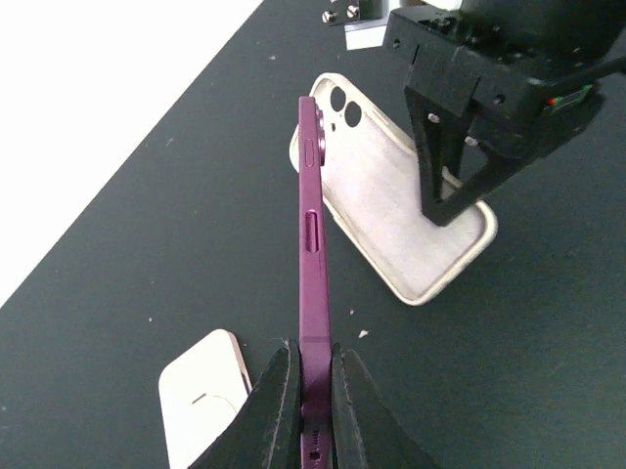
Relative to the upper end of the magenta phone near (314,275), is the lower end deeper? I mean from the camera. No.
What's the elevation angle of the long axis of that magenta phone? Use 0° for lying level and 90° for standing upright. 6 degrees.
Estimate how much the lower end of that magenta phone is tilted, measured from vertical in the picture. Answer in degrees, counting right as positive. 1
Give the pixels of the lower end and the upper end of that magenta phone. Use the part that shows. (319,468) and (310,97)
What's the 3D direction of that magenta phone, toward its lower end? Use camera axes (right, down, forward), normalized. x=0.02, y=0.78, z=-0.63
